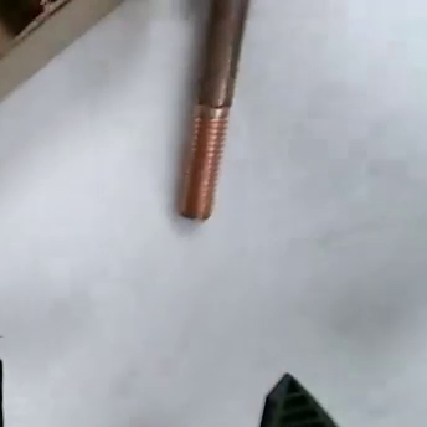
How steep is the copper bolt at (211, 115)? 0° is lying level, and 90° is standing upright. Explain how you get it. Ends: upper (231, 0); lower (194, 218)
Axis, lower to upper (right, down, forward): [0.15, -0.98, -0.13]
Up: [0.28, 0.12, -0.95]
Result: 3 deg
